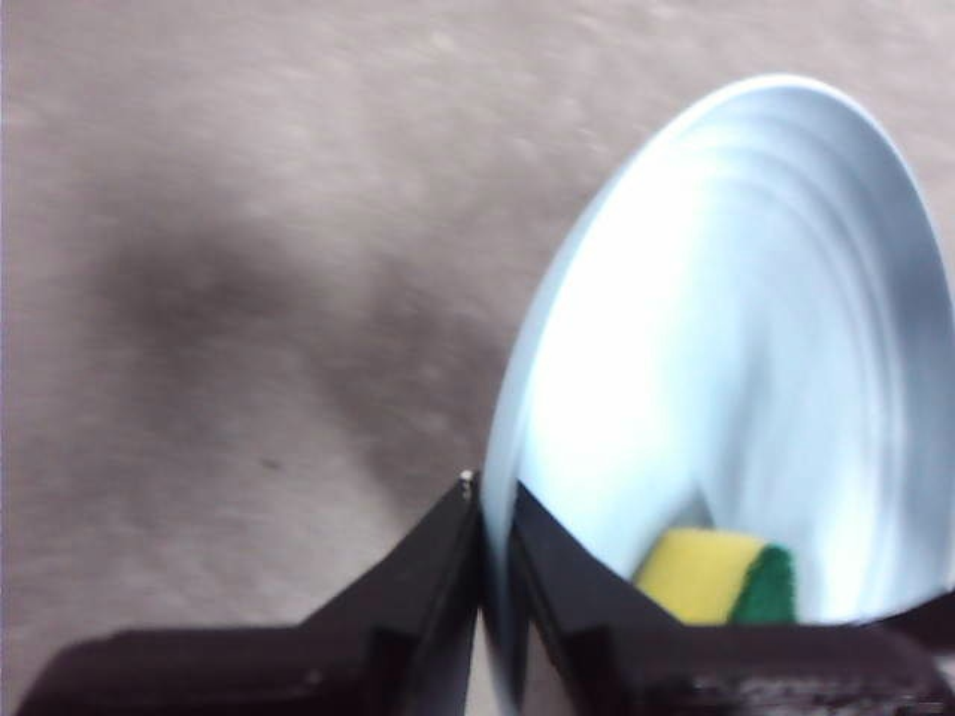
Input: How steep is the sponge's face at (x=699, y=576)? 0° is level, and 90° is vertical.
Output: 27 degrees
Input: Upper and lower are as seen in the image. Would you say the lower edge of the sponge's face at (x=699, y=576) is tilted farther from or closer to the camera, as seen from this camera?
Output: closer to the camera
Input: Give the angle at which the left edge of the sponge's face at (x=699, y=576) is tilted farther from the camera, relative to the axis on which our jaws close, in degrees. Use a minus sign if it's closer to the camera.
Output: 2
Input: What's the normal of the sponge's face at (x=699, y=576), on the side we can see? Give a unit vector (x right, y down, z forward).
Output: [-0.06, -0.62, -0.78]
